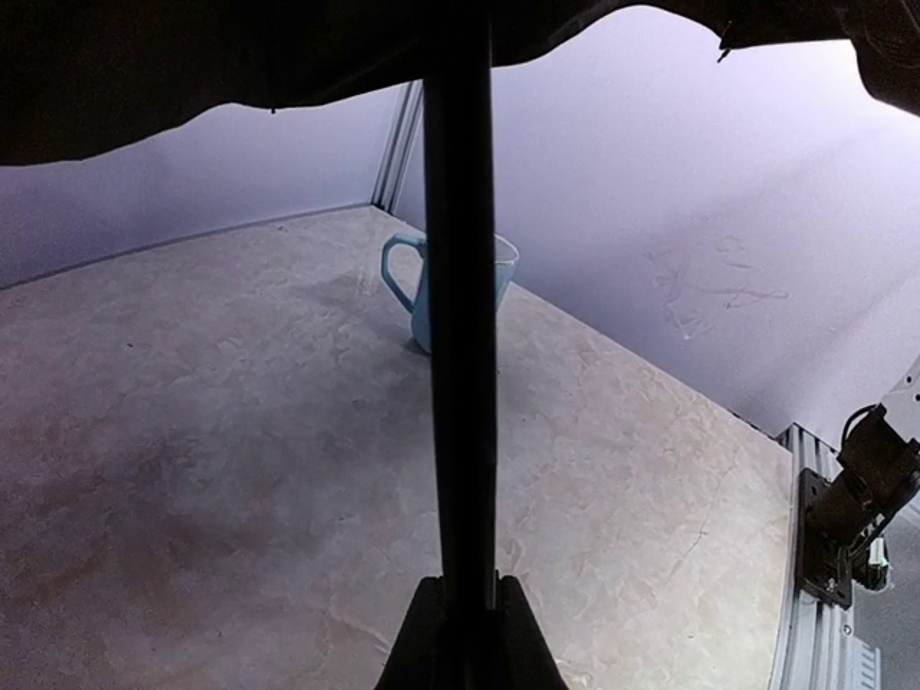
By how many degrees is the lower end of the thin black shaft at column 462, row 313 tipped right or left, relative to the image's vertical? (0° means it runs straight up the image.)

right by 1°

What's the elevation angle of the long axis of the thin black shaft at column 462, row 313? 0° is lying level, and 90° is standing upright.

68°

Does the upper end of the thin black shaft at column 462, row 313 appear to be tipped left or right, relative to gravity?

left

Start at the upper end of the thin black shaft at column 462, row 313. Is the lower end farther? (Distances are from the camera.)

yes

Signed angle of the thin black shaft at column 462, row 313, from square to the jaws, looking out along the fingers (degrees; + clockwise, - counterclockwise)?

0

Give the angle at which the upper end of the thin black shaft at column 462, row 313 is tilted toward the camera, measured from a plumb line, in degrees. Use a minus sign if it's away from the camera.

-10

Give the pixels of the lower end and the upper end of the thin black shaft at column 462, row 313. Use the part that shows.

column 467, row 626 and column 457, row 0

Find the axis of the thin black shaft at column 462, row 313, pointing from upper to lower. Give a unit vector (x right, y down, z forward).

[0.02, 0.95, 0.32]

